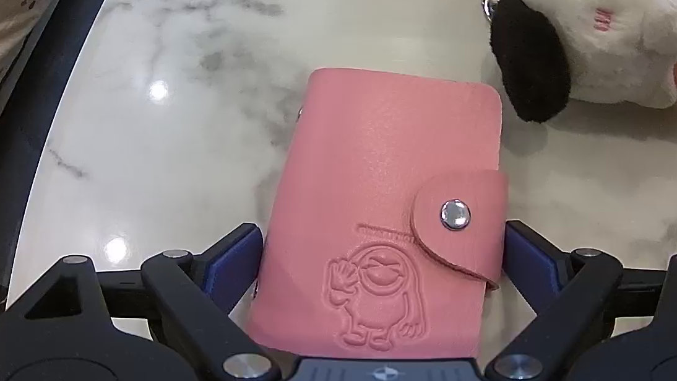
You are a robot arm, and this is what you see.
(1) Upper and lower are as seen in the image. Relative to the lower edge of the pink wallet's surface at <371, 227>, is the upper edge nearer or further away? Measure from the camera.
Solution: Further away
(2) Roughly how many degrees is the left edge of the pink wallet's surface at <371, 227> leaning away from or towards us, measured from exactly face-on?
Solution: Away from us by 3 degrees
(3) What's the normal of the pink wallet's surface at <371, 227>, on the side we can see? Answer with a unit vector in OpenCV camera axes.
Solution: [-0.12, -0.34, -0.93]
